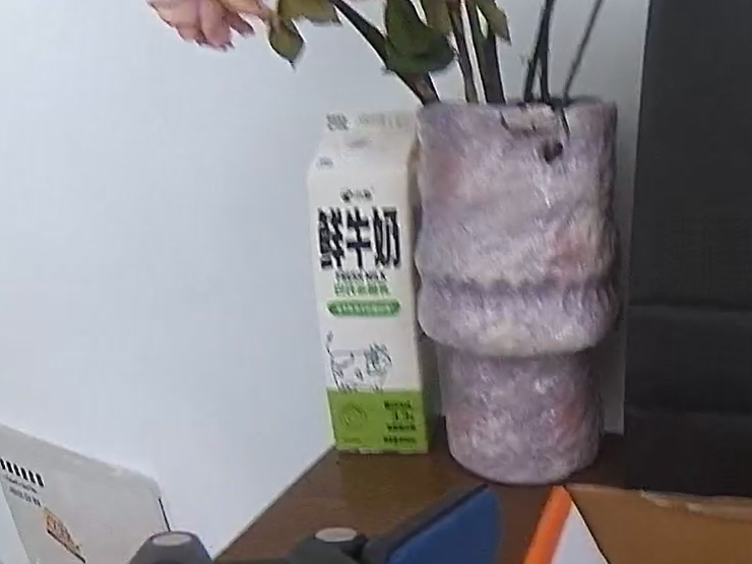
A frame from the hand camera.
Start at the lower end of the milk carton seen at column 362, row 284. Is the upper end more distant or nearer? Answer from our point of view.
nearer
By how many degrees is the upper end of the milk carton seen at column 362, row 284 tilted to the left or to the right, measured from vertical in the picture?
3 degrees left
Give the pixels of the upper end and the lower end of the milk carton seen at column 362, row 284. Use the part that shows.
column 359, row 112 and column 379, row 455
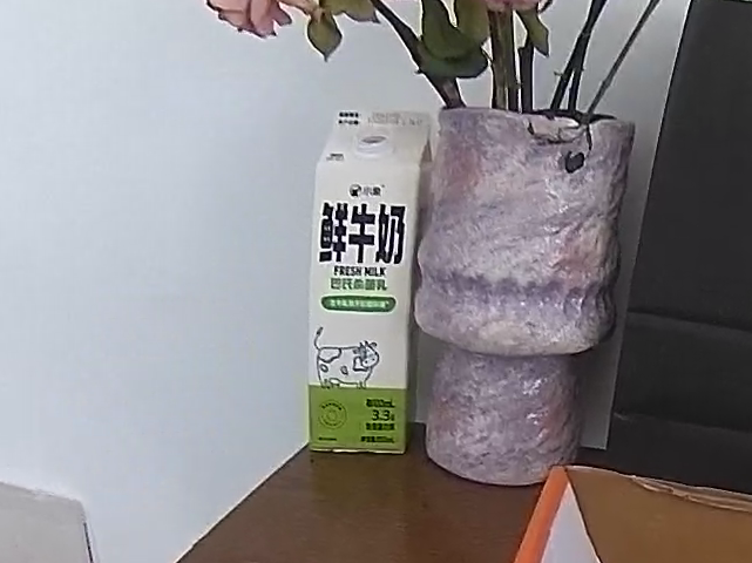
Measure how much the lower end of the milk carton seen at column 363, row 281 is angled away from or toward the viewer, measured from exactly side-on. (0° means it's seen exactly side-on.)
11 degrees away
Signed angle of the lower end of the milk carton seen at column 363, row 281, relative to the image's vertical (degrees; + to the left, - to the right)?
3
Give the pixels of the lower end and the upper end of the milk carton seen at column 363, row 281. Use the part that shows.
column 360, row 453 and column 377, row 110
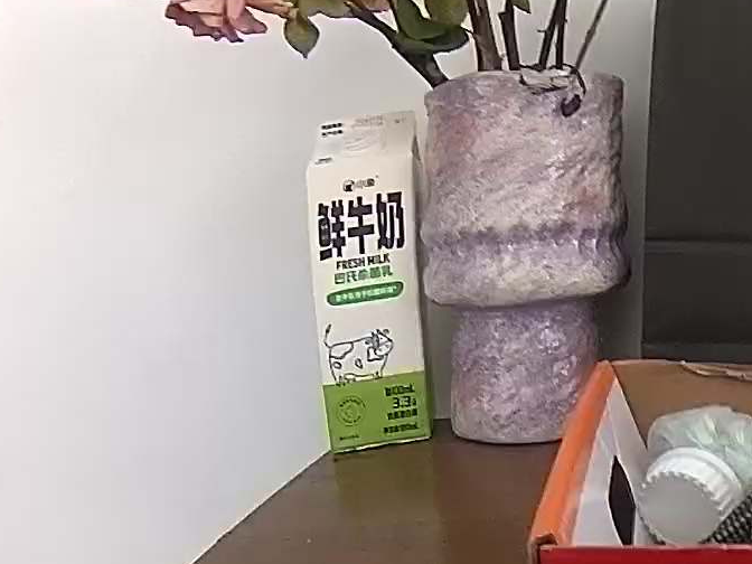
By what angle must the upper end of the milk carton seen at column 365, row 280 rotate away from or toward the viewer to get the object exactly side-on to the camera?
turn it 2 degrees away from the viewer
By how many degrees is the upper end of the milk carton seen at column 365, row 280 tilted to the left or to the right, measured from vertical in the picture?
4 degrees left
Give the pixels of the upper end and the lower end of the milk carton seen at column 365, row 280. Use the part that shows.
column 359, row 116 and column 381, row 445
